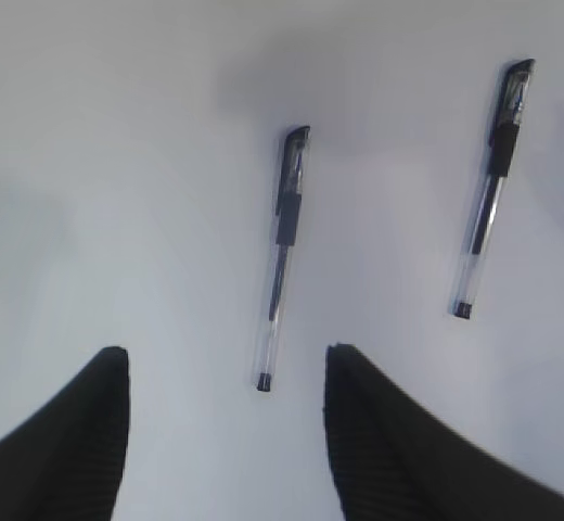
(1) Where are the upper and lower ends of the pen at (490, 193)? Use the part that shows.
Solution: (521, 59) and (462, 318)
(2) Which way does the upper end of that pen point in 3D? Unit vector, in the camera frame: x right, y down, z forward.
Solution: (0.20, -0.98, -0.05)
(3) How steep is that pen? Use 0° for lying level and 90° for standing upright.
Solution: 3°.
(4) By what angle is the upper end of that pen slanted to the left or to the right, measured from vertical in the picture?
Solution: 13° to the right.
